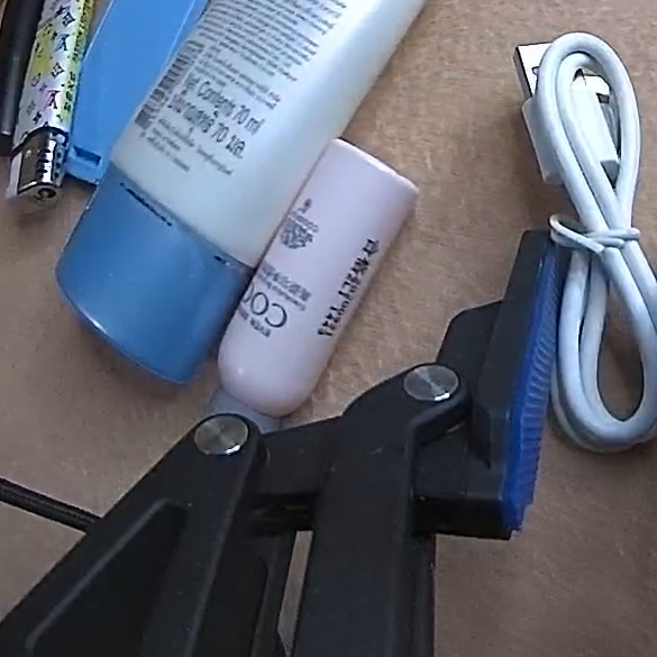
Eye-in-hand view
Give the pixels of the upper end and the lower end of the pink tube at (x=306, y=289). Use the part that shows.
(x=380, y=161) and (x=238, y=418)

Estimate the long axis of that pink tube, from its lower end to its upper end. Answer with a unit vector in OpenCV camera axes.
x=0.49, y=-0.86, z=-0.11

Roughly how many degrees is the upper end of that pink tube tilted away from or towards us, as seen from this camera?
Towards by 5°

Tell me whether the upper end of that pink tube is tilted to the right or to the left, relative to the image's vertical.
Right

